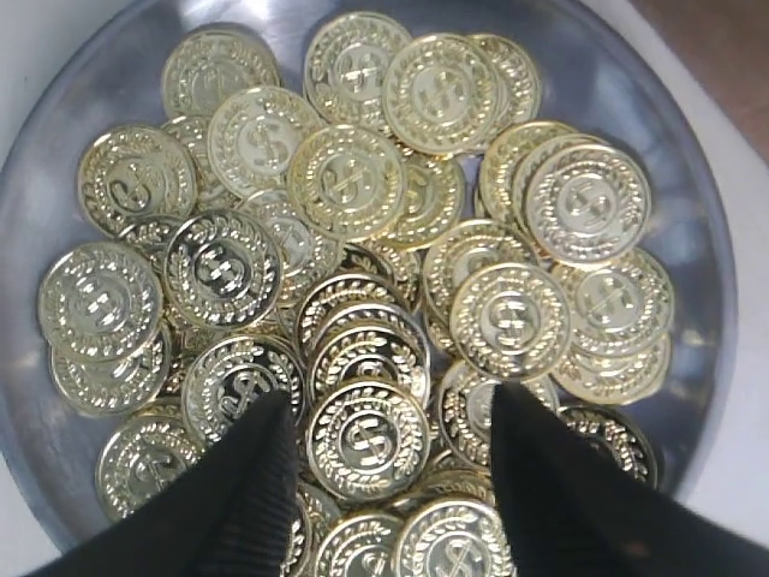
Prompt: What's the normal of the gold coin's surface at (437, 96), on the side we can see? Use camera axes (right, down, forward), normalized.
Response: x=0.02, y=0.03, z=-1.00

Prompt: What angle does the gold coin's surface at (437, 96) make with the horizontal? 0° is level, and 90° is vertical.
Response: 3°

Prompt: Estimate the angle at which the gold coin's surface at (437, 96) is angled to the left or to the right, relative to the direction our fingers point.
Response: 0°

